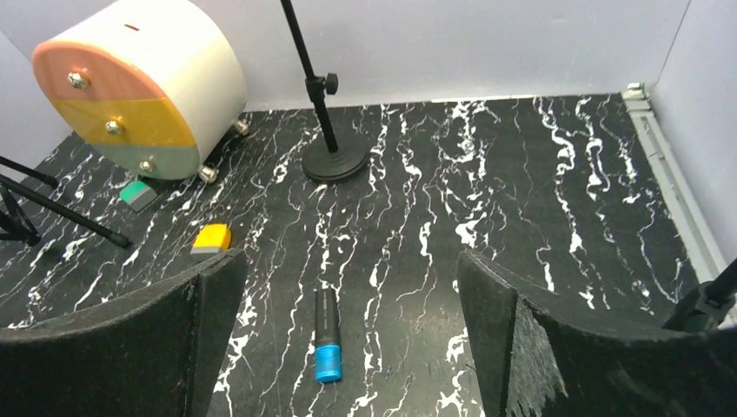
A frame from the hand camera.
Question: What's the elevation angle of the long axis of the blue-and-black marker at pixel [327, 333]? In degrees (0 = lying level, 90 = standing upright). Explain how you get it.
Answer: Ends: upper [325, 287]; lower [329, 383]
Axis, lower to upper (right, down, forward): x=-0.11, y=-0.70, z=0.70
Up: x=-0.18, y=-0.65, z=-0.74
Result: 3°

